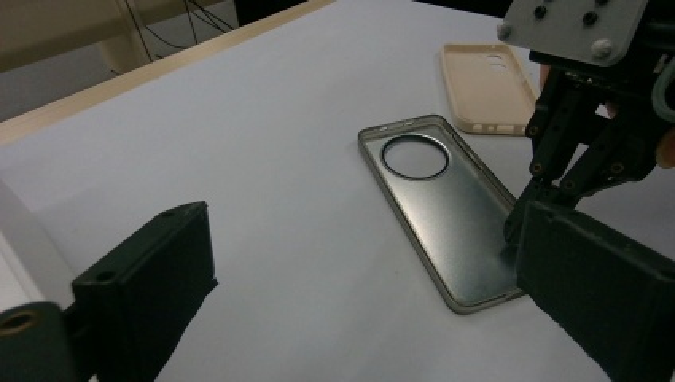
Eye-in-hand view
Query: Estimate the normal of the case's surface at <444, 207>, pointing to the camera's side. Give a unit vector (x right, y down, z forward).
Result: x=-0.03, y=-0.71, z=-0.71
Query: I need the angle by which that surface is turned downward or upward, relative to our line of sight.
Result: 43 degrees up
